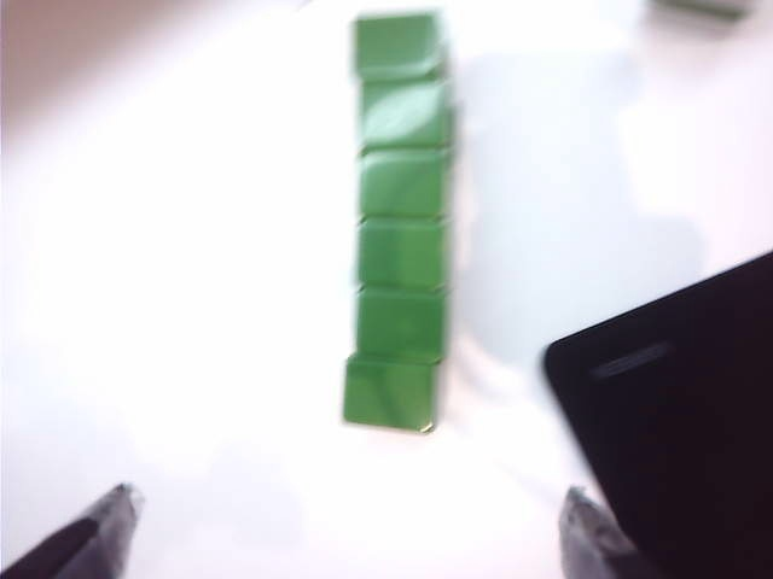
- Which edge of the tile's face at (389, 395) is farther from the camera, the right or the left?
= the left edge
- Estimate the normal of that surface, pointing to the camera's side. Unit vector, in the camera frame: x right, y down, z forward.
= [-0.20, -0.04, -0.98]
